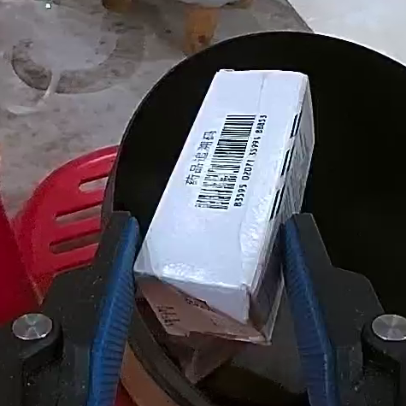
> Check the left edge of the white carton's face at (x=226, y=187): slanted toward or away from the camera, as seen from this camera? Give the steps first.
Normal (right, down, forward): (-0.18, -0.61, -0.77)
Result: Away.
